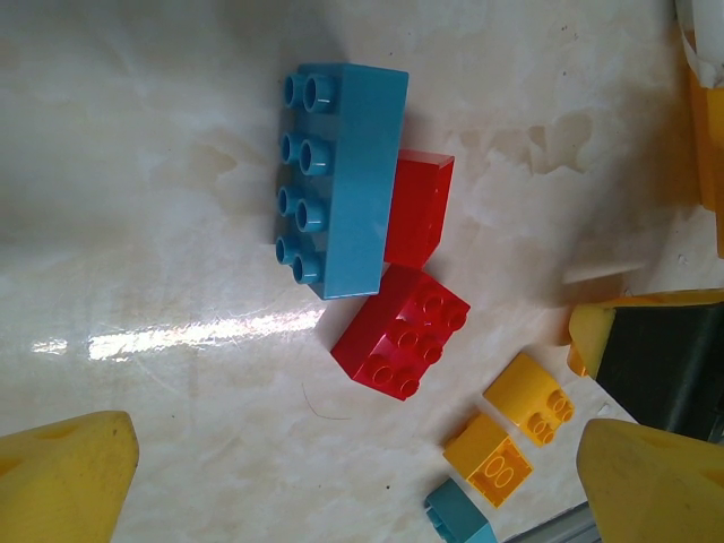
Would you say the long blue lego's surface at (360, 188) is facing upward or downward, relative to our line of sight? Downward
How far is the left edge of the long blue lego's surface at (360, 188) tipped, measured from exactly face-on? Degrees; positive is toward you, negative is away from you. 27
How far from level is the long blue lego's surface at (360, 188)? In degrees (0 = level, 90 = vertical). 2 degrees
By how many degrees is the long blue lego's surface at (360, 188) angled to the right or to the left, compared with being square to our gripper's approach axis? To the right by 26 degrees
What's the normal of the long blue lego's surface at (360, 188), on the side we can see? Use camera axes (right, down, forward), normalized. (0.45, 0.37, -0.82)
